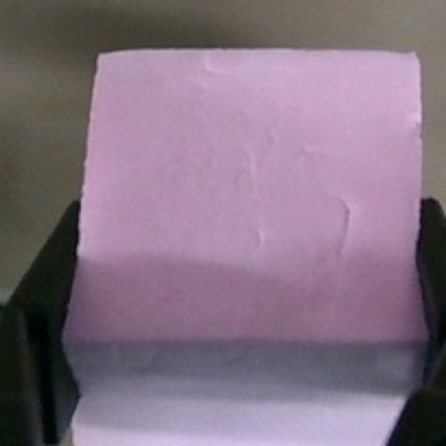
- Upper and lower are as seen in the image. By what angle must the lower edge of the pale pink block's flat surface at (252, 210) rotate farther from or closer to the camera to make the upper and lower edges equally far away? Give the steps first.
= Normal (right, down, forward): (-0.10, -0.21, -0.97)
Result: Turn it farther from the camera by 13°
